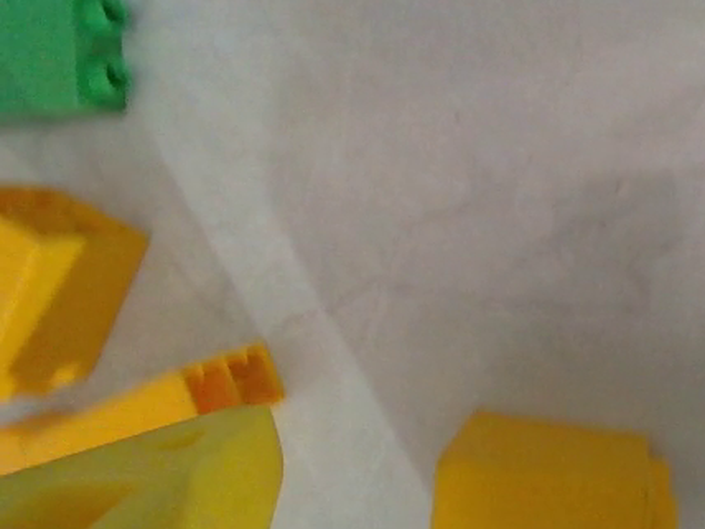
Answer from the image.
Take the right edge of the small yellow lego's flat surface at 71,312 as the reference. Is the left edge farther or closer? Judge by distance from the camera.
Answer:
Closer
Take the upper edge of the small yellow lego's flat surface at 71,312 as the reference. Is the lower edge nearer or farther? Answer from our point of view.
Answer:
Farther
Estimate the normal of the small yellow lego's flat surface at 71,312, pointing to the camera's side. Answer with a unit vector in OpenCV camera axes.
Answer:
(0.90, 0.39, -0.21)
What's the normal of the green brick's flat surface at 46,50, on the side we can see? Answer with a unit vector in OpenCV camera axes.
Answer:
(-0.35, 0.08, -0.93)
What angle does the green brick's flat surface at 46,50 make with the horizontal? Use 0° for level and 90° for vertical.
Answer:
2 deg
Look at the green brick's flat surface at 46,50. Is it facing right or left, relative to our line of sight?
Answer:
Left
